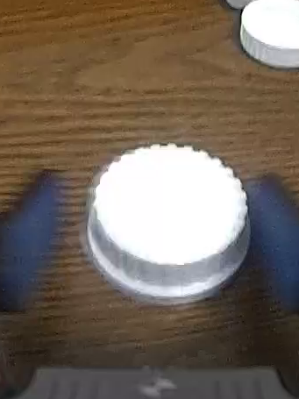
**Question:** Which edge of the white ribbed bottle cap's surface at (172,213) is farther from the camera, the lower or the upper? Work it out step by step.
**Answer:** Normal (right, down, forward): x=0.00, y=-0.59, z=-0.81
Result: the upper edge

